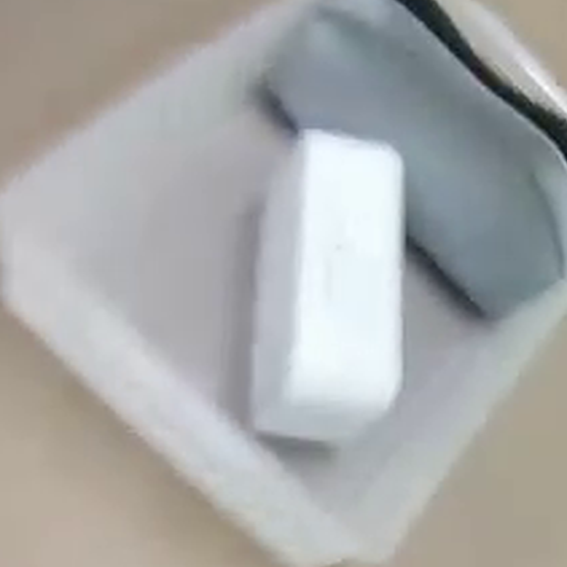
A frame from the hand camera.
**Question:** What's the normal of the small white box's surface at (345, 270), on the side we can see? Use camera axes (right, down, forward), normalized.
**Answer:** (0.33, -0.45, -0.83)

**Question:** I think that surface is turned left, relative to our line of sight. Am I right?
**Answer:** No

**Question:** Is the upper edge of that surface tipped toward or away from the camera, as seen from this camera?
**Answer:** Away from the camera

